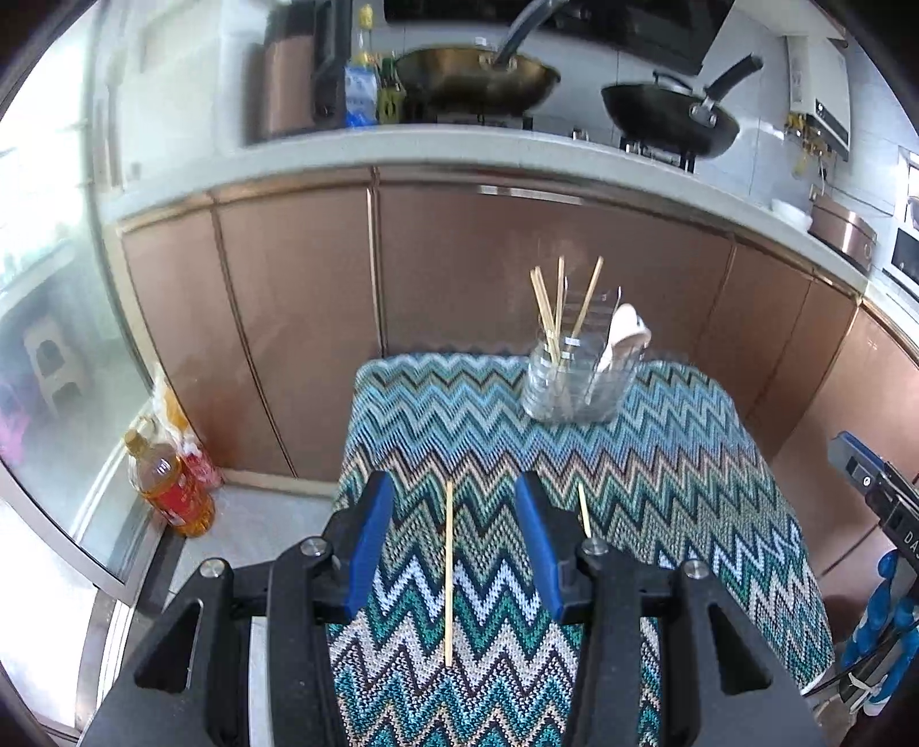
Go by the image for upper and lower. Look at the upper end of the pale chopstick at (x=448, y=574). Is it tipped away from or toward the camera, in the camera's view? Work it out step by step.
Ends: upper (x=449, y=480); lower (x=448, y=667)
Axis, lower to upper (right, down, forward): x=-0.01, y=-0.59, z=0.80
Result: Away.
